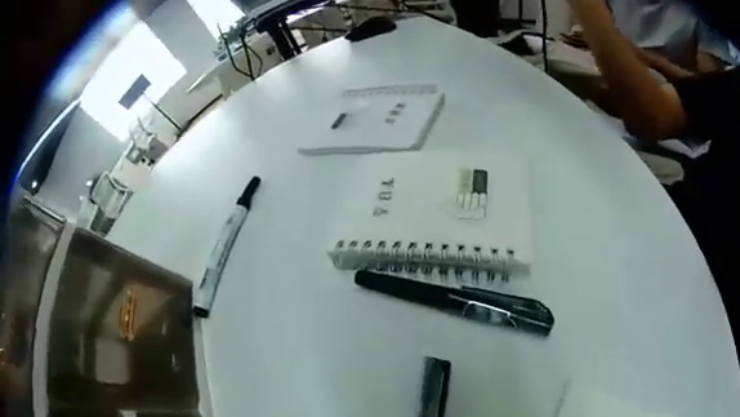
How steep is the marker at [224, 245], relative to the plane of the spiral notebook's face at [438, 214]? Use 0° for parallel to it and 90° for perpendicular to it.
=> 1 deg
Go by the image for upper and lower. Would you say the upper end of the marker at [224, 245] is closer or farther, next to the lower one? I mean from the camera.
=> Farther
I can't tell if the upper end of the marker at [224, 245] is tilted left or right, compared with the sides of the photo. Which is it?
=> Right
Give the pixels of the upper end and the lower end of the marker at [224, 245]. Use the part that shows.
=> [258, 177] and [198, 316]
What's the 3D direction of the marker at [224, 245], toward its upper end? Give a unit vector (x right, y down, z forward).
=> [0.31, -0.81, 0.49]
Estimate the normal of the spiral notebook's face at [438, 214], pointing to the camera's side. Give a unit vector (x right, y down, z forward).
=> [-0.32, -0.59, -0.74]
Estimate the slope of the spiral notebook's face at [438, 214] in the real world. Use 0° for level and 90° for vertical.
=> 1 deg
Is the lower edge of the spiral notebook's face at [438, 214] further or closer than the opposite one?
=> Closer
